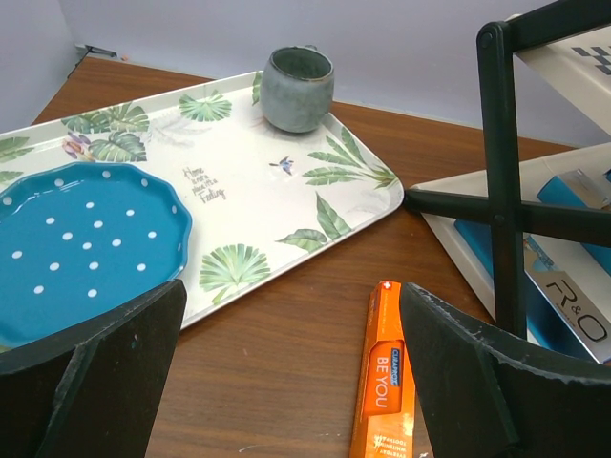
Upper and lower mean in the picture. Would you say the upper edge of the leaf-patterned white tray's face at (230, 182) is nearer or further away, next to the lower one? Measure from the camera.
Further away

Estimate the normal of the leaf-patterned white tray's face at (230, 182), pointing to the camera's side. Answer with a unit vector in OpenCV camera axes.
(0.16, -0.59, -0.79)

